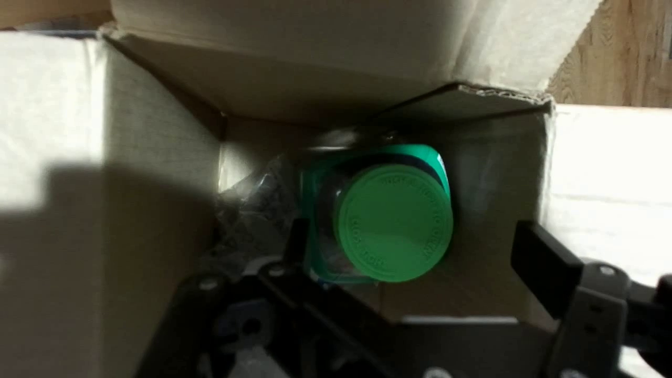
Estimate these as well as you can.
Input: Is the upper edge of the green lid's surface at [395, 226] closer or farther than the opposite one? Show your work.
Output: Normal (right, down, forward): [0.12, 0.12, -0.99]
Result: closer
